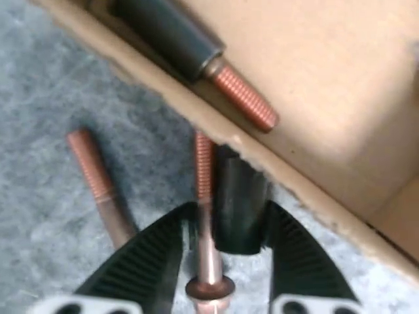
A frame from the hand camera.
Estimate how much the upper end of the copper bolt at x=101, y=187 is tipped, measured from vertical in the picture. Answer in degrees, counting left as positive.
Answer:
24
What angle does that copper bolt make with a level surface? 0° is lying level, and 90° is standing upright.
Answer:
1 deg
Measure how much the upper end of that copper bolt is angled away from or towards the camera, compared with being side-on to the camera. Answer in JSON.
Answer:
{"direction": "towards", "degrees": 6}
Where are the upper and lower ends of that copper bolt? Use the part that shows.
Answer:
x=76, y=130 and x=126, y=244
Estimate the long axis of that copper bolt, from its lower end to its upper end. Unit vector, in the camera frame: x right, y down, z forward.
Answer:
[-0.34, -0.93, -0.14]
